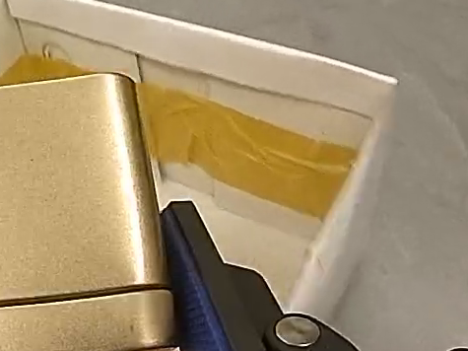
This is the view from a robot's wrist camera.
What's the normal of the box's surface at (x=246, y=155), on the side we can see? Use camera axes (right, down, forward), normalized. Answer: x=-0.46, y=0.69, z=-0.56
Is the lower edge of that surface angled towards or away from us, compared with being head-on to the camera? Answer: away
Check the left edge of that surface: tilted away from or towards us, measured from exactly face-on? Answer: away
